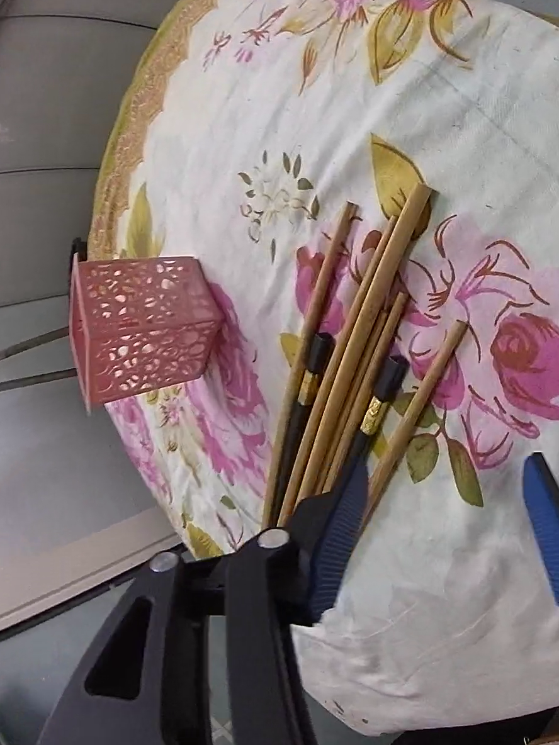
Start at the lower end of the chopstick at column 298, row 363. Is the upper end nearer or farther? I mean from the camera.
Nearer.
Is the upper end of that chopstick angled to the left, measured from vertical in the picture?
No.
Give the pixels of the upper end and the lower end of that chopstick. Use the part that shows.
column 352, row 202 and column 263, row 528
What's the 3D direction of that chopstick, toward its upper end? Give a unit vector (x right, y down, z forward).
x=0.21, y=-0.84, z=-0.51
